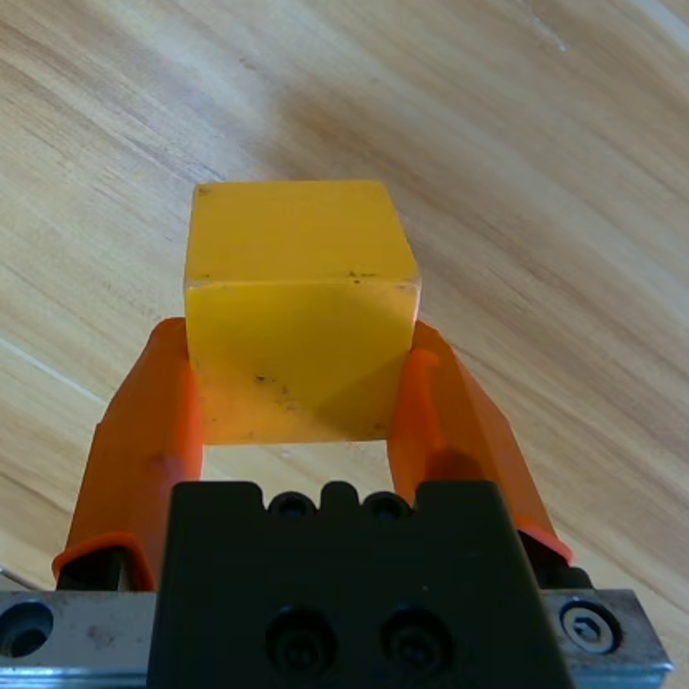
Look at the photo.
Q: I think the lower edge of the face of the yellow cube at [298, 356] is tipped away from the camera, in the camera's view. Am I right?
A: yes
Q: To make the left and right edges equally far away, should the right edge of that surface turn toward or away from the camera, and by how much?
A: turn it toward the camera by 3°
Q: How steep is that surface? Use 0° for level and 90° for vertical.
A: 11°
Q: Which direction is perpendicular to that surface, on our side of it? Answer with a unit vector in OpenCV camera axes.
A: (0.10, 0.63, -0.77)
